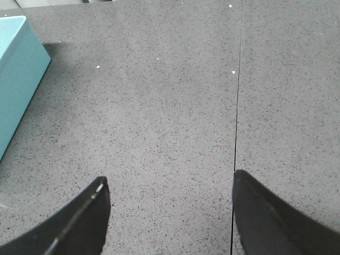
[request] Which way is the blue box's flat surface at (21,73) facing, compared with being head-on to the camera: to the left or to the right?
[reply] right
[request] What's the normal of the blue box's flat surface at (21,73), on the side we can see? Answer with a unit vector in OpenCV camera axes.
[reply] (0.98, 0.06, -0.16)
